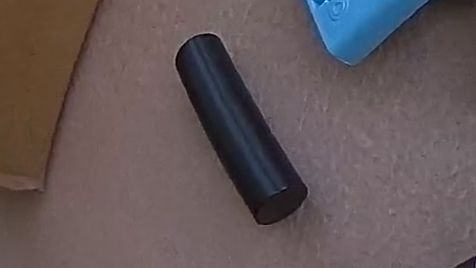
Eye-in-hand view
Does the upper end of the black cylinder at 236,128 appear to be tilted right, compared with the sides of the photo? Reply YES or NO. NO
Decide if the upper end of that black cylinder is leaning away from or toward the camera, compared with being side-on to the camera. away
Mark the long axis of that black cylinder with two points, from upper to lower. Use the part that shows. 191,37 and 287,216
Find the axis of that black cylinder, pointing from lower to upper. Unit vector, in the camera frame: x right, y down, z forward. [-0.45, -0.76, 0.47]
